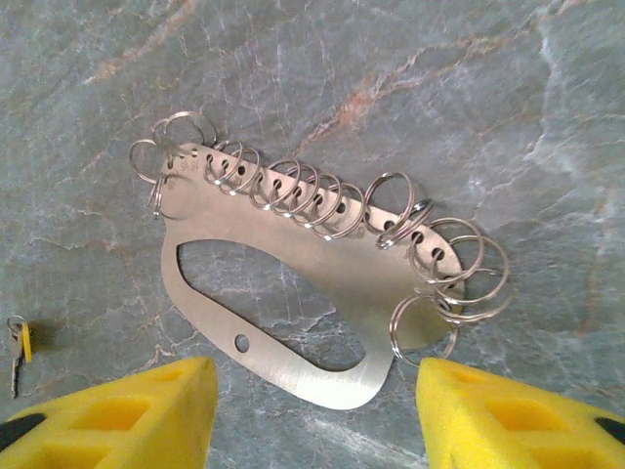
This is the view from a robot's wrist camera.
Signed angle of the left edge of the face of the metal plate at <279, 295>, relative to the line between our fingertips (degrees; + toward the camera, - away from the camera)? -30
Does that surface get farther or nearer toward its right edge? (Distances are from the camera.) nearer
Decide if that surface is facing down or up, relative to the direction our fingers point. up
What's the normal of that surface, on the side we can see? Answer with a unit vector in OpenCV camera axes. (-0.50, -0.01, -0.86)
